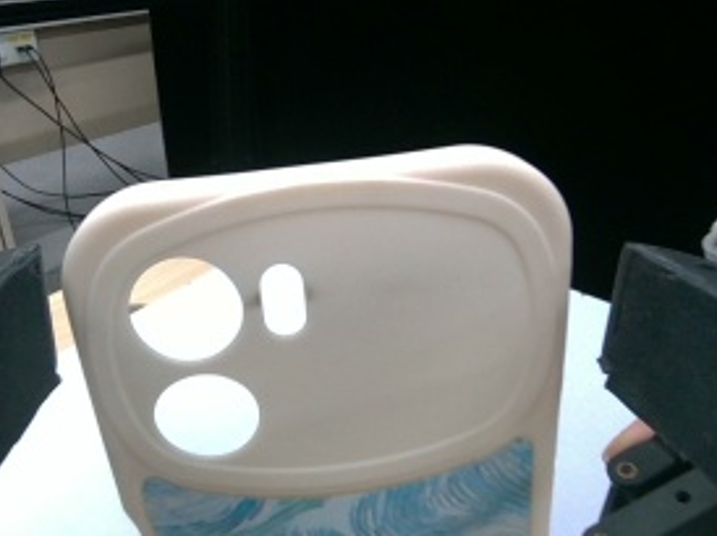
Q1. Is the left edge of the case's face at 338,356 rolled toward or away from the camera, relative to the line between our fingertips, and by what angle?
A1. 1° away from the camera

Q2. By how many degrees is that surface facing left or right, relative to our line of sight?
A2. 5° right

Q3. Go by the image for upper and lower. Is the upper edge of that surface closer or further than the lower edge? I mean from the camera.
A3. closer

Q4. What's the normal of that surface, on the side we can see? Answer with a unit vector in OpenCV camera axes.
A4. (0.11, 0.33, -0.94)

